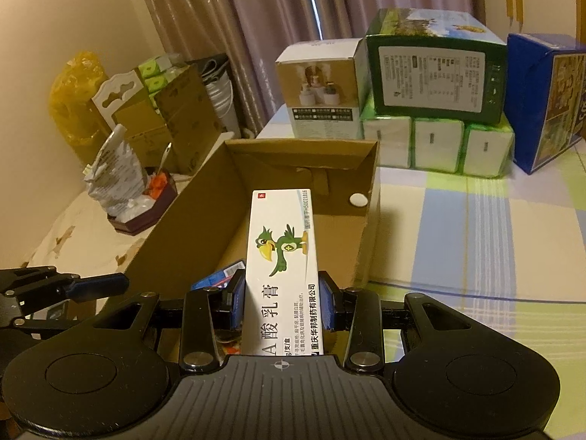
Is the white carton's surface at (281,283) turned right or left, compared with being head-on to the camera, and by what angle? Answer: 4° left.
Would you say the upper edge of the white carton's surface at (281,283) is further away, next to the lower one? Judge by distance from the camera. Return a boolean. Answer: True
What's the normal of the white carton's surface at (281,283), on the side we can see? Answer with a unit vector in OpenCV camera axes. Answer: [-0.03, -0.62, -0.79]
